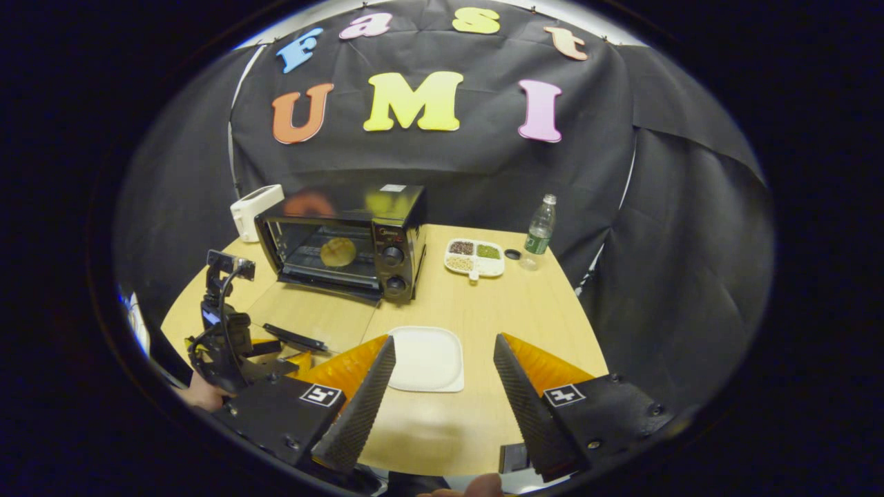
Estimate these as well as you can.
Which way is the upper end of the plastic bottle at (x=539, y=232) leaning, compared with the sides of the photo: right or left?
right
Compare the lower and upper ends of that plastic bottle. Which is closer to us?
upper
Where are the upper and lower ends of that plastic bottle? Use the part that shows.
(x=550, y=194) and (x=527, y=269)
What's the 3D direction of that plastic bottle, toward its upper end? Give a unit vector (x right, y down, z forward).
[0.13, -0.91, -0.38]
